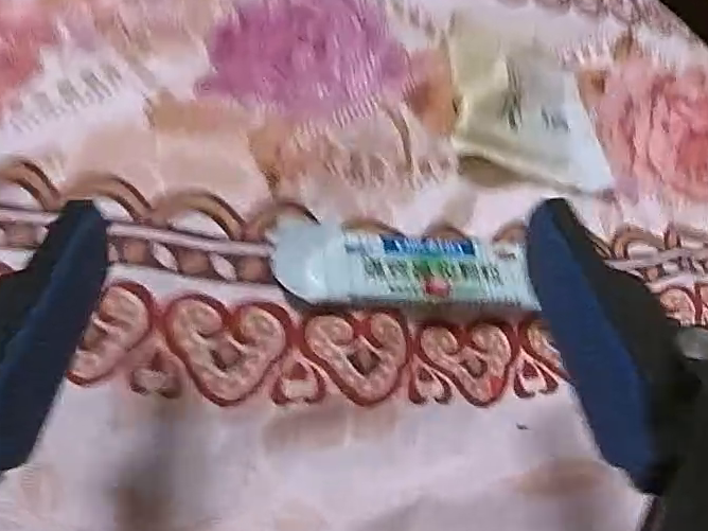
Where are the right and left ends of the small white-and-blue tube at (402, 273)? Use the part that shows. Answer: (542, 281) and (262, 257)
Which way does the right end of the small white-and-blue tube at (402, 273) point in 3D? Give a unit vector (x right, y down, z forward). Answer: [0.96, 0.11, 0.26]
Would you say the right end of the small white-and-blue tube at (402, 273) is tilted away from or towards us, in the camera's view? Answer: away from us
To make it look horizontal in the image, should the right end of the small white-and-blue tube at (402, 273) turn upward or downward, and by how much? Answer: turn it 5° upward
